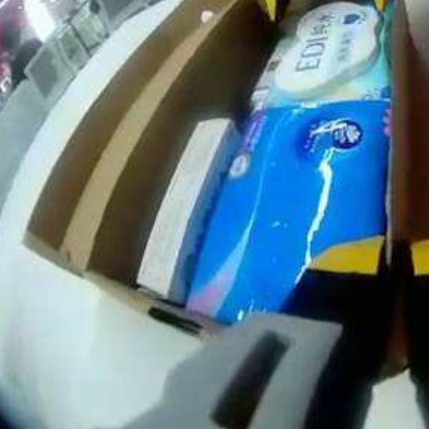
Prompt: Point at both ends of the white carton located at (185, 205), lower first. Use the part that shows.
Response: (157, 295) and (223, 117)

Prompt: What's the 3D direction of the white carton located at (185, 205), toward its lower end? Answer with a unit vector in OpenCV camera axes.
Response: x=-0.34, y=0.89, z=-0.29

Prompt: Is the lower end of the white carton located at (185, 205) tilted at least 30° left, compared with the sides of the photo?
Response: no

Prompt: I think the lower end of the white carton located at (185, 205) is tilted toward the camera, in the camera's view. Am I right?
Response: yes

